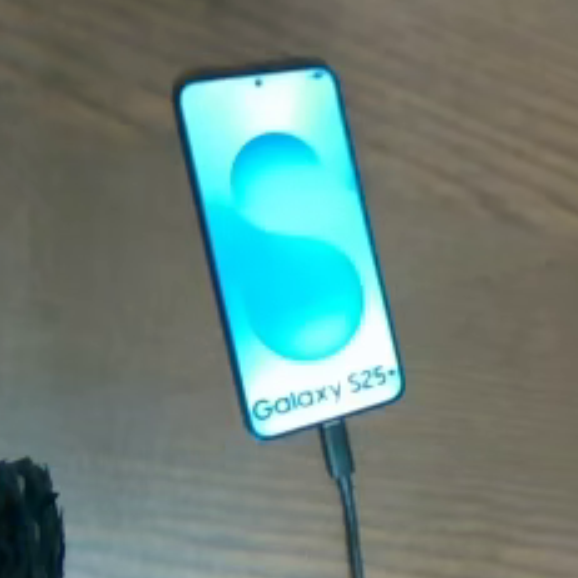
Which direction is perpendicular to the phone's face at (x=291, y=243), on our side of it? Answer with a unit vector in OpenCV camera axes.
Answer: [0.29, -0.05, -0.96]
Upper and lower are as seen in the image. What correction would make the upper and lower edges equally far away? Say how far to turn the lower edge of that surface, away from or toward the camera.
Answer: turn it away from the camera by 6 deg
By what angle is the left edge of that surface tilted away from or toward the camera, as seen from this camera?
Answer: toward the camera by 17 deg
